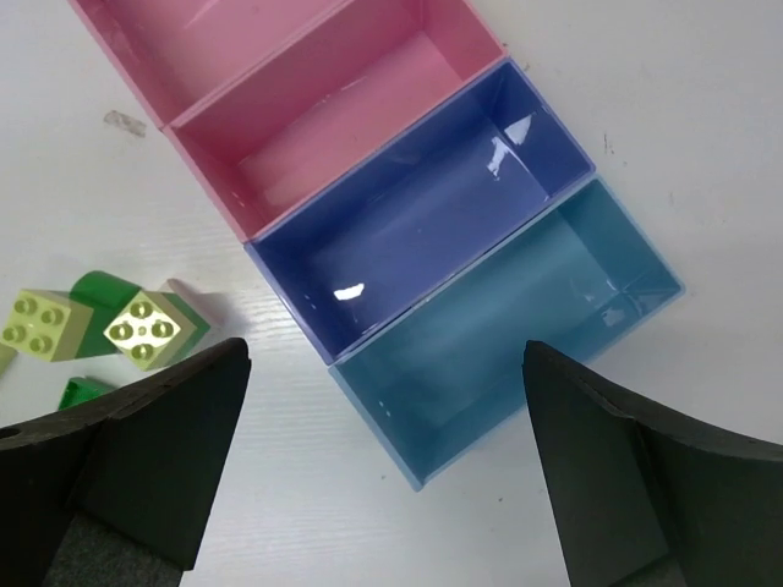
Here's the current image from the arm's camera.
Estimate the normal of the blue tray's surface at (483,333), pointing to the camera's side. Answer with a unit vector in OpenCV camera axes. x=-0.04, y=-0.03, z=-1.00
